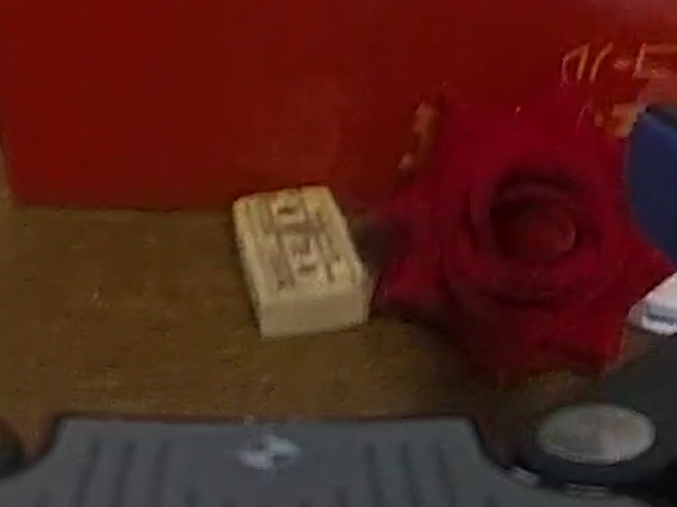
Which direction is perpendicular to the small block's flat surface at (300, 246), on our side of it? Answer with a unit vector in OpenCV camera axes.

[0.03, -0.70, -0.71]

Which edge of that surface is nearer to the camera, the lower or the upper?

Lower.

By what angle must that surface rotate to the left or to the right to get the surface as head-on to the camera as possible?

0 deg.

